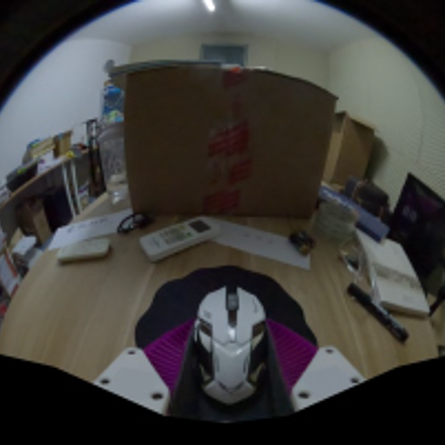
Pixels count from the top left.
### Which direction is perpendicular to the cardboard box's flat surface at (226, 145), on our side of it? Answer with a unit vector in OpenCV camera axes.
x=0.05, y=0.51, z=-0.86

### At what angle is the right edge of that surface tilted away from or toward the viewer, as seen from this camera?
4 degrees away

